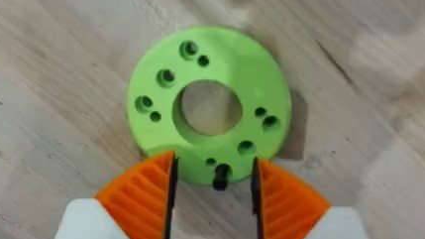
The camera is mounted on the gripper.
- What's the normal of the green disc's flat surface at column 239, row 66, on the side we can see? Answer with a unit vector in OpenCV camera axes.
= (-0.07, 0.28, -0.96)
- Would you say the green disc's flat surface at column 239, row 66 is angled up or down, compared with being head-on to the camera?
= down
